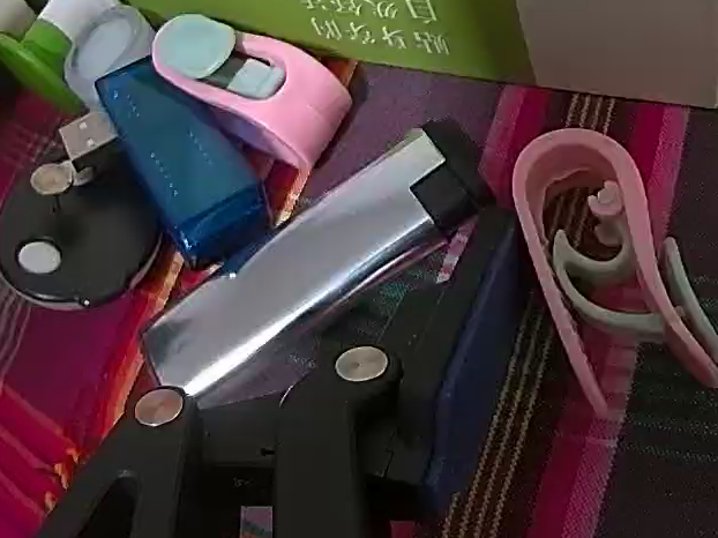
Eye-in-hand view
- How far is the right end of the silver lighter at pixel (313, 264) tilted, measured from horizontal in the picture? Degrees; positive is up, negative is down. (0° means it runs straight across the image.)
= 36
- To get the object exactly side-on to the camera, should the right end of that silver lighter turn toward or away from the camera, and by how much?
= turn it 10 degrees away from the camera
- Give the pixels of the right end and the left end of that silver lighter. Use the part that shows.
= (475, 149) and (155, 378)
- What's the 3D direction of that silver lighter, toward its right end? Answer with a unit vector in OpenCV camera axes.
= (0.81, -0.58, -0.11)
